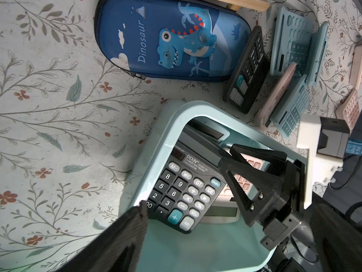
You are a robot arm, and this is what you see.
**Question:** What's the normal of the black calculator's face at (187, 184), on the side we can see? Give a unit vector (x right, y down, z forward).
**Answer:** x=-0.13, y=0.46, z=-0.88

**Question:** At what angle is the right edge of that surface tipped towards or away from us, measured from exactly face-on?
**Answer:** towards us by 6°

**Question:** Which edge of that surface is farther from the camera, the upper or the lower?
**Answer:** the lower edge

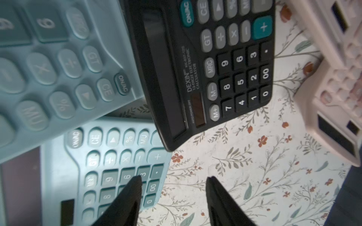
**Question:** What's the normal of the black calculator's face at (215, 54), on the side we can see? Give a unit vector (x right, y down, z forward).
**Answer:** x=0.36, y=0.30, z=-0.88

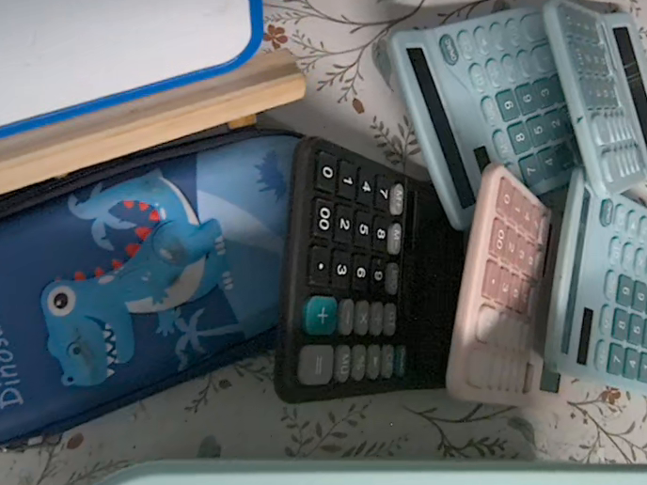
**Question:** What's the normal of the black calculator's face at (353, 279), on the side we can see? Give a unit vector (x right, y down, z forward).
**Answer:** x=0.78, y=-0.01, z=-0.62

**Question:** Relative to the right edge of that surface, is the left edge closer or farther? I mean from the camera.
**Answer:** closer

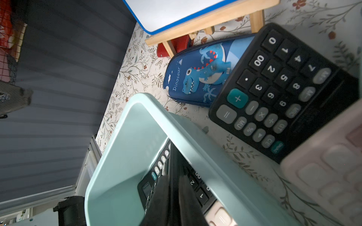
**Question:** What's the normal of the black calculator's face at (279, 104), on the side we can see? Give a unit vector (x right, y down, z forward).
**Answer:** x=-0.04, y=0.23, z=-0.97

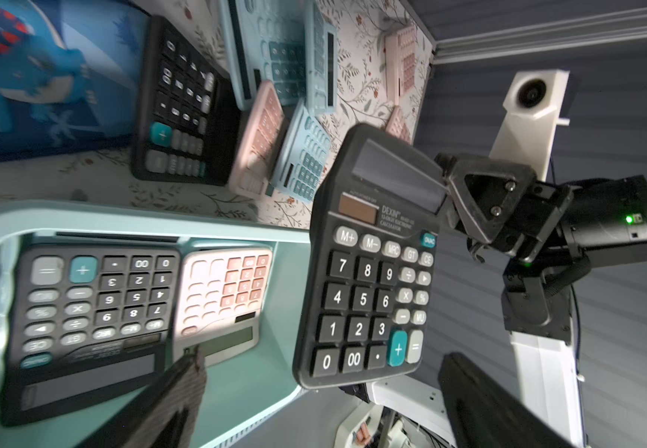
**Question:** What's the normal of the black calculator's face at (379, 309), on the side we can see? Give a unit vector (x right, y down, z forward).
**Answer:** x=0.58, y=0.05, z=-0.81

